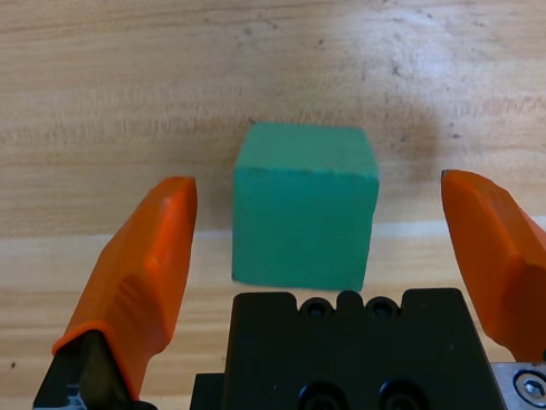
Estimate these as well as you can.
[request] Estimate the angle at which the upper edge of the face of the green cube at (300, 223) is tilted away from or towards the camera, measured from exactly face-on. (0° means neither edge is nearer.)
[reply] 30 degrees towards the camera.
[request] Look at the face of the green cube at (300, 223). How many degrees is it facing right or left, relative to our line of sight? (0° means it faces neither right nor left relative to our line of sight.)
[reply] 1 degree left.
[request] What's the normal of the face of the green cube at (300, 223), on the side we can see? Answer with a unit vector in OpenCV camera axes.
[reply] [-0.07, 0.46, -0.88]
